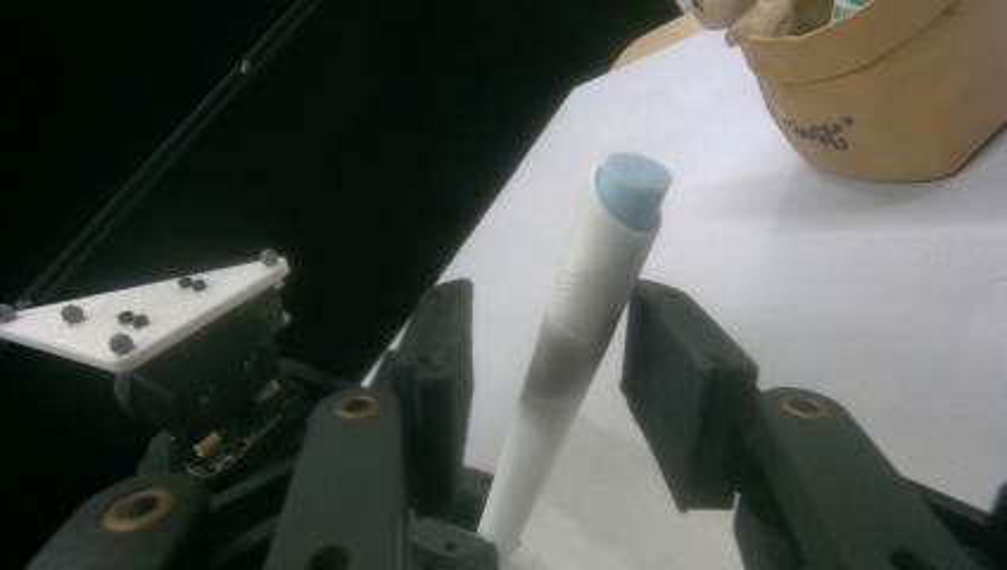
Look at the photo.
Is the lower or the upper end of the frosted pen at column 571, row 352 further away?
Lower
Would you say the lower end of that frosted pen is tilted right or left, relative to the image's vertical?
Left
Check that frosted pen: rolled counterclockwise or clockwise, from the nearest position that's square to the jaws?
Clockwise
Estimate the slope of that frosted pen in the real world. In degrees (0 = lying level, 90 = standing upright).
35°
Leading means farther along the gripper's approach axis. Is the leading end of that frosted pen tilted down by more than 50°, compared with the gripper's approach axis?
Yep
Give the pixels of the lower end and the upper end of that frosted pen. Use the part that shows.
column 489, row 555 and column 647, row 158
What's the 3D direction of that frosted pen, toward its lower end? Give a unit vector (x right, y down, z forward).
x=-0.19, y=0.76, z=0.63
